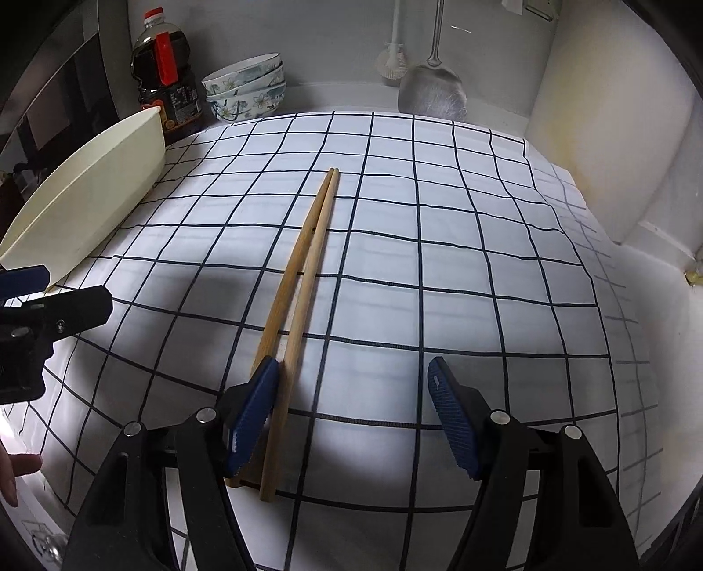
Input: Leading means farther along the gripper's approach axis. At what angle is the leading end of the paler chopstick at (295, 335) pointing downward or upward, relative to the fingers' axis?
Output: 41 deg up
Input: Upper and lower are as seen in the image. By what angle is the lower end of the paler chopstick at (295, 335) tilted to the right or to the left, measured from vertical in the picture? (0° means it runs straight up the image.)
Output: 12 deg left
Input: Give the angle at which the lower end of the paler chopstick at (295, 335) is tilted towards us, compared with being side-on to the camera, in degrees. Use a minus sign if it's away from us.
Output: 37
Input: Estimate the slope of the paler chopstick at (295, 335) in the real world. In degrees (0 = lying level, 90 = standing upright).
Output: 0 deg
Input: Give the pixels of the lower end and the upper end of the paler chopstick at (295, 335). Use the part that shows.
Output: (266, 501) and (338, 169)
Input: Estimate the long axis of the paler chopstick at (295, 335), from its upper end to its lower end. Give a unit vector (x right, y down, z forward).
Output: (-0.10, 0.80, -0.60)
